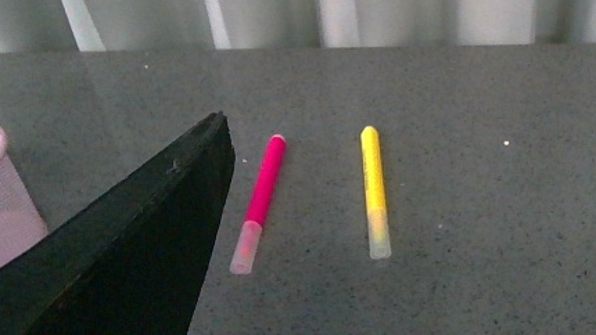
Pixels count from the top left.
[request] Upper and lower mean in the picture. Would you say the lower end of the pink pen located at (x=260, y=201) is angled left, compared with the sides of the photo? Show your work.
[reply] Ends: lower (x=238, y=274); upper (x=279, y=135)
Result: Yep.
